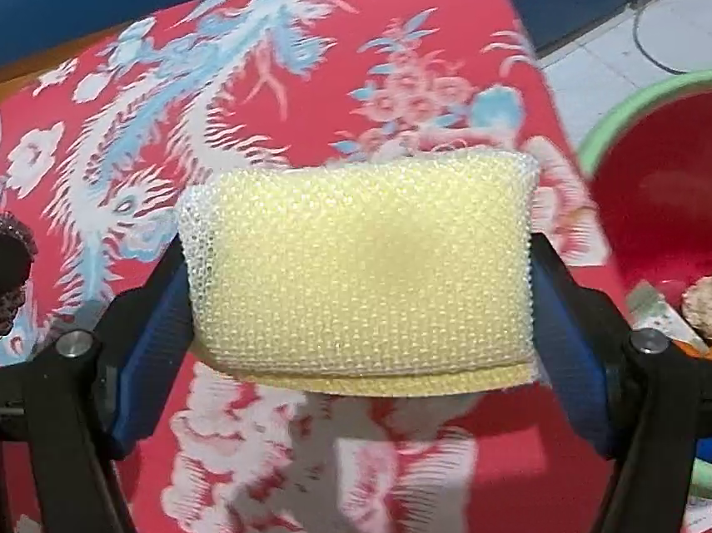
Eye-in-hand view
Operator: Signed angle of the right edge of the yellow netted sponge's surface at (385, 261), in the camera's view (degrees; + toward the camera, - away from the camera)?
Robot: -5
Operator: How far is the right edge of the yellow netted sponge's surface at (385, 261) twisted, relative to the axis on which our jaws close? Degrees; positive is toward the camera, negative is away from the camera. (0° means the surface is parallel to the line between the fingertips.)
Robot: -2
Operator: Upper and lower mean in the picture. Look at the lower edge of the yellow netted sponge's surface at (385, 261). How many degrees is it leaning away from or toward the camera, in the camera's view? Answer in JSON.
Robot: {"direction": "toward", "degrees": 6}
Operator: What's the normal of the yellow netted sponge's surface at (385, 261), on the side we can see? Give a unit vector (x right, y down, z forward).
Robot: x=0.03, y=-0.09, z=-1.00
